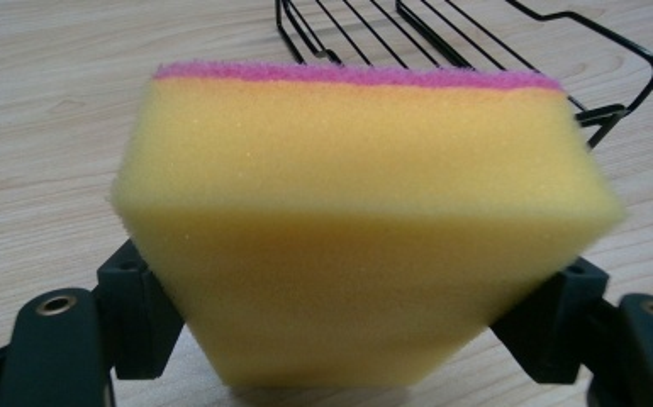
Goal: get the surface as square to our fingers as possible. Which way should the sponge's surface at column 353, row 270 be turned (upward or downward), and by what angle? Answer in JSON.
{"turn": "up", "degrees": 34}
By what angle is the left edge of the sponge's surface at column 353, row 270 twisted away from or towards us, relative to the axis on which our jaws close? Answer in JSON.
{"direction": "none", "degrees": 0}
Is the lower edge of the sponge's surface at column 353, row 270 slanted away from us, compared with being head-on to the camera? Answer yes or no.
yes
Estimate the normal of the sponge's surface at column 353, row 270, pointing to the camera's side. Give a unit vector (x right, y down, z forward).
x=0.06, y=0.79, z=-0.62
